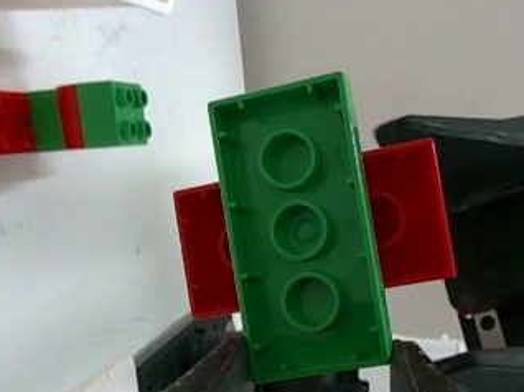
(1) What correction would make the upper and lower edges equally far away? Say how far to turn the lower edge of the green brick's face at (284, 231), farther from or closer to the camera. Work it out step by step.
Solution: Normal (right, down, forward): x=-0.31, y=-0.13, z=-0.94
Result: turn it farther from the camera by 4°
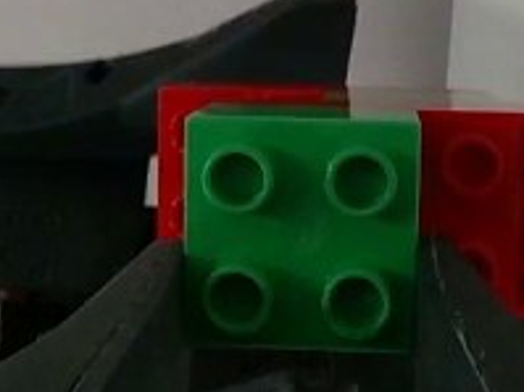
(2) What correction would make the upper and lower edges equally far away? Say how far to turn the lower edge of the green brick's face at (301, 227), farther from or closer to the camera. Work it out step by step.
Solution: Normal (right, down, forward): x=-0.09, y=0.09, z=-0.99
Result: turn it closer to the camera by 7°
